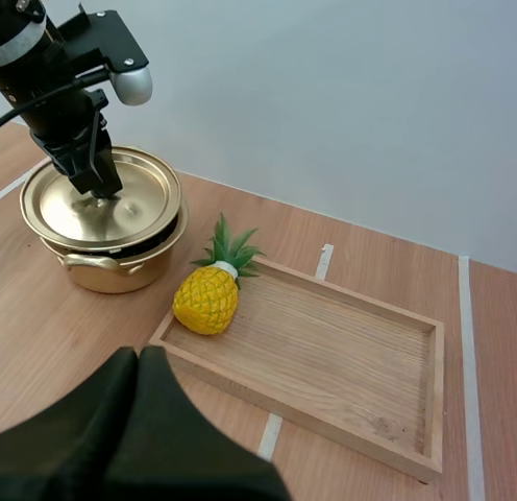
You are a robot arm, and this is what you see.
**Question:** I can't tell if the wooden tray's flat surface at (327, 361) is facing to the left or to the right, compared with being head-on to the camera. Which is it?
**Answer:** to the right

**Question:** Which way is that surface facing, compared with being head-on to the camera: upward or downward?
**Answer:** upward

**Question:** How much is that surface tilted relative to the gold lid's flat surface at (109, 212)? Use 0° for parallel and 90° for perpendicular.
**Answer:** 5 deg

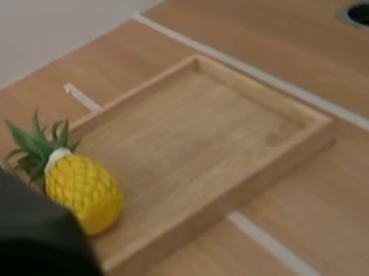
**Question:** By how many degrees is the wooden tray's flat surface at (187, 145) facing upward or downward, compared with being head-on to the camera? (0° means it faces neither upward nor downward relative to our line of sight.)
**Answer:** 46 deg upward

